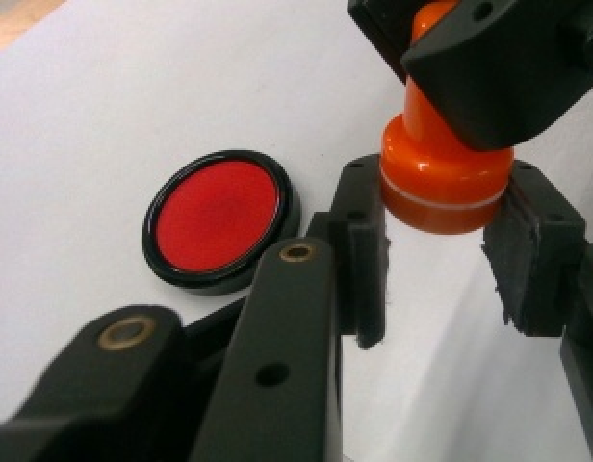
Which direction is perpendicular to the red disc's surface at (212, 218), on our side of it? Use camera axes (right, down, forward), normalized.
[-0.36, -0.46, -0.81]
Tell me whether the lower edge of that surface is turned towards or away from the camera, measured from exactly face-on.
Towards
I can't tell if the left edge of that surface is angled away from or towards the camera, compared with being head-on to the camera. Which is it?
Away
